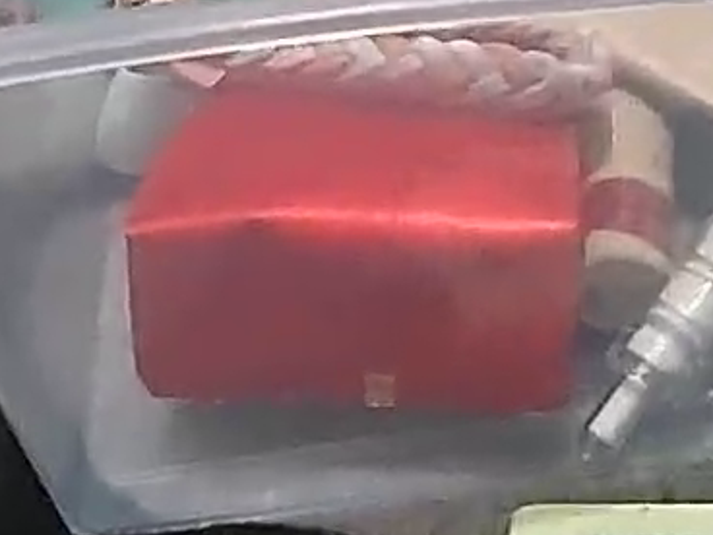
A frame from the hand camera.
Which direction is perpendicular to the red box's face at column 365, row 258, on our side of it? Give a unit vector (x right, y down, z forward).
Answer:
[0.07, 0.72, -0.69]
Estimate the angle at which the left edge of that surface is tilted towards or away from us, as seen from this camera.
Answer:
6° towards
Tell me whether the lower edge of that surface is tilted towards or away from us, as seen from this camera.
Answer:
away
